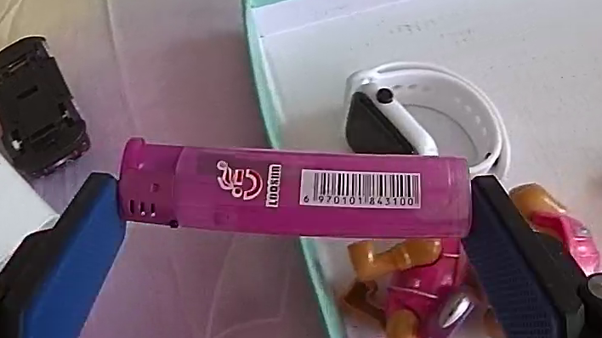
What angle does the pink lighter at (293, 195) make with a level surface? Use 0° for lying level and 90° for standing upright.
4 deg

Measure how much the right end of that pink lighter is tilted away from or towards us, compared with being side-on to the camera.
3 deg towards

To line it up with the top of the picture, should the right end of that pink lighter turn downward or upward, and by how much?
Turn it 5 deg up

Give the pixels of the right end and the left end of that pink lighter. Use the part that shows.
(471, 204) and (117, 175)

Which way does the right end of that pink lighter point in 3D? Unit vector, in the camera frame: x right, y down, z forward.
x=1.00, y=0.08, z=-0.04

